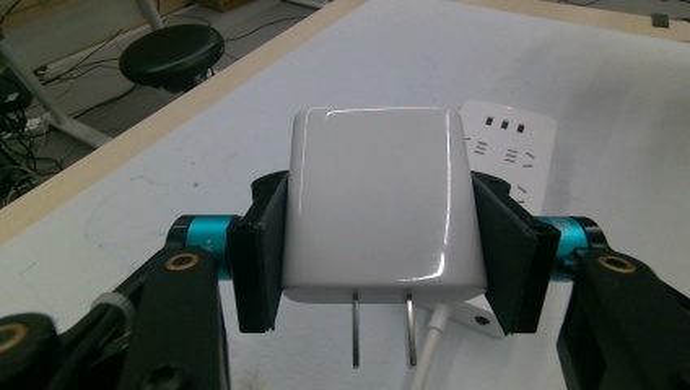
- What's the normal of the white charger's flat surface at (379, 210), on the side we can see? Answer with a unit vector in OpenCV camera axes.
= [-0.05, -0.40, -0.92]
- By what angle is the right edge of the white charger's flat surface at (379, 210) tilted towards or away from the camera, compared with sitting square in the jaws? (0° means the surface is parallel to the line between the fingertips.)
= towards by 3 degrees
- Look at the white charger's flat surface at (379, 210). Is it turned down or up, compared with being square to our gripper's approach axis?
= up
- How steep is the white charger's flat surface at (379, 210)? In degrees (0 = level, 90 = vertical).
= 18 degrees
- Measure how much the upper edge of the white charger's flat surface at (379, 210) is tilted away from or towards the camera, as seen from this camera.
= away by 21 degrees
